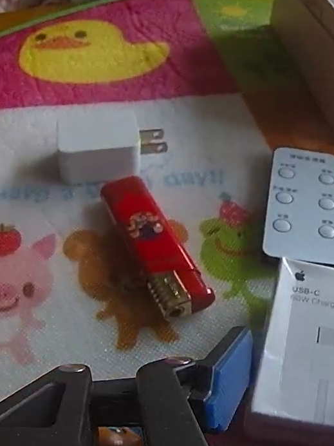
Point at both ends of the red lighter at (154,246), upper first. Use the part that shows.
(116,176) and (195,315)
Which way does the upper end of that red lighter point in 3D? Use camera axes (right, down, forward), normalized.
[-0.40, -0.65, 0.65]
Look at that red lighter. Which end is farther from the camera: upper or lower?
The upper end.
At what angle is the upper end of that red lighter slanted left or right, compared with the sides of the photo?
30 degrees left.
